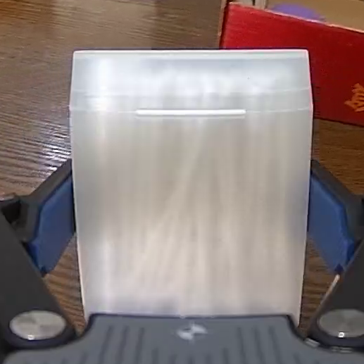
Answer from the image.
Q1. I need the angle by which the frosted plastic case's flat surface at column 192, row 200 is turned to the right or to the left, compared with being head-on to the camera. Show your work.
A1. Normal (right, down, forward): [0.04, 0.12, -0.99]
Result: 3 degrees right.

